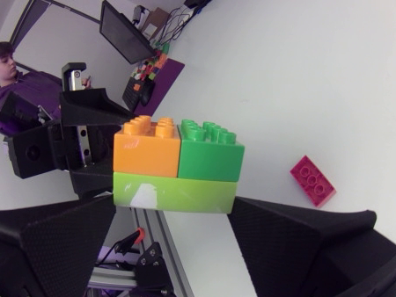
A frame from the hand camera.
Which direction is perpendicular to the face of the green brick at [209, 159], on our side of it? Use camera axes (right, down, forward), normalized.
(0.14, 0.18, -0.97)
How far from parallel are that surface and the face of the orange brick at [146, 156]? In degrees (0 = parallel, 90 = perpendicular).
1 deg.
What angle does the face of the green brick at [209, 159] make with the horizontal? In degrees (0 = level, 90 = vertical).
66 deg.
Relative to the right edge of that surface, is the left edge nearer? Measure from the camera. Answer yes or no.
Yes.
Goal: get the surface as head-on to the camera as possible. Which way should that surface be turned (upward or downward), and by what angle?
Turn it up by 14 deg.
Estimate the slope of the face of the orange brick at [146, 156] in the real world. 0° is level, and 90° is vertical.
65 deg.
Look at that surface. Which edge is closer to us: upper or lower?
Upper.
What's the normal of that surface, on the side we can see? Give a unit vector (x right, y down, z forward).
(0.12, 0.18, -0.98)
